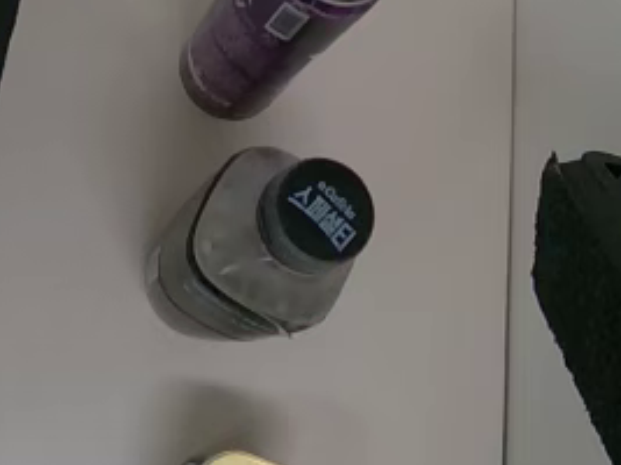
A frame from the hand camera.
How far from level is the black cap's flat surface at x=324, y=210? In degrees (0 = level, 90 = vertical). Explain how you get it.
Normal (right, down, forward): x=0.34, y=-0.20, z=-0.92
Up: x=0.37, y=-0.19, z=-0.91
Result: 2°.
